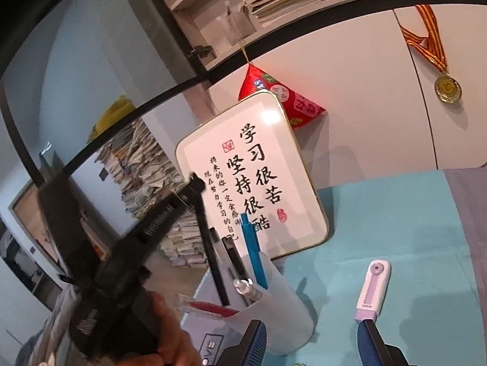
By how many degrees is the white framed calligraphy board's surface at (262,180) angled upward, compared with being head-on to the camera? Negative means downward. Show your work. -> Normal (right, down, forward): [-0.42, 0.08, -0.90]
Result: -4
